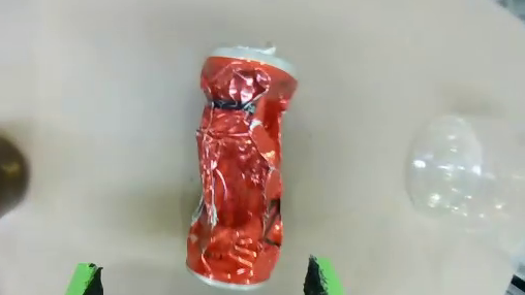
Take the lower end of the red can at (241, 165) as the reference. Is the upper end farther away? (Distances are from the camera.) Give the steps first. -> Ends: upper (248, 46); lower (231, 285)
Axis, lower to upper (right, down, forward): [0.08, -0.99, -0.14]
Result: No.
